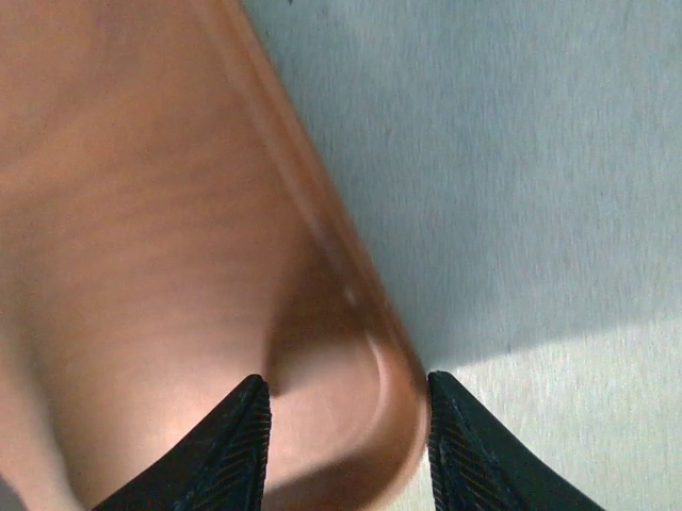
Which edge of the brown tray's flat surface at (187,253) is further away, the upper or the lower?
the lower edge
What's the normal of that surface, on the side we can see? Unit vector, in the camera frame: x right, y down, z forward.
[-0.01, 0.26, -0.97]
